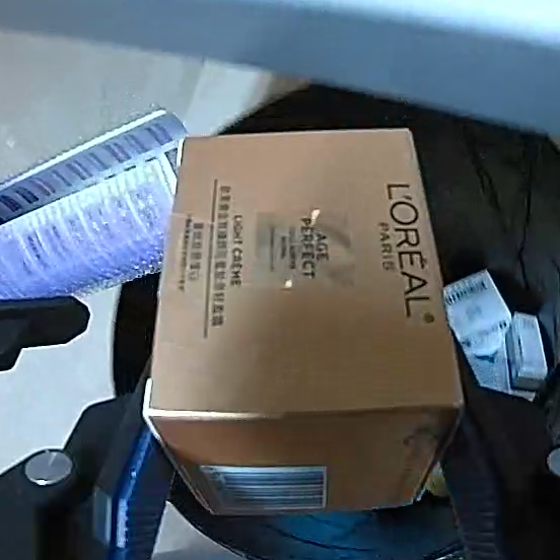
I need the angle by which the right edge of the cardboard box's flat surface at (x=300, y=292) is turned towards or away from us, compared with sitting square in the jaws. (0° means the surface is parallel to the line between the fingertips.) 3 deg towards.
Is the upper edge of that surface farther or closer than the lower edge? Farther.
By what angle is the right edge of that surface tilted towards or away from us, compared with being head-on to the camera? 3 deg towards.
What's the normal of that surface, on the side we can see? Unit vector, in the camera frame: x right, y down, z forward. [-0.08, -0.52, -0.85]
